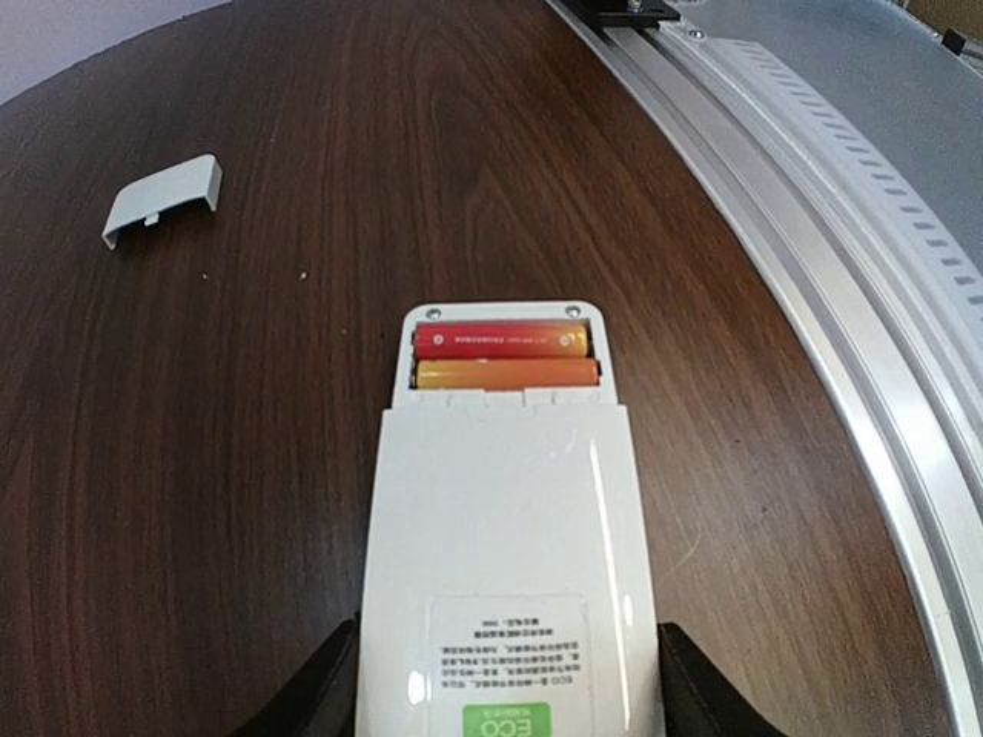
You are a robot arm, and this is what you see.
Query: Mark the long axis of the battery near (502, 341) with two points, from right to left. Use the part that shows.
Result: (588, 340) and (415, 342)
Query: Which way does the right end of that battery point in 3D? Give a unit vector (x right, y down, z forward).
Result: (1.00, -0.02, 0.00)
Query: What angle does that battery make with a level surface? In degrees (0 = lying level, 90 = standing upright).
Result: 2 degrees
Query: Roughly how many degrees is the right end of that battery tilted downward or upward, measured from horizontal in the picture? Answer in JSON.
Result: {"direction": "up", "degrees": 1}
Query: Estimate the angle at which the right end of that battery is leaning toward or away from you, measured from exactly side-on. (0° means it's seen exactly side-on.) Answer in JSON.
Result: {"direction": "away", "degrees": 1}
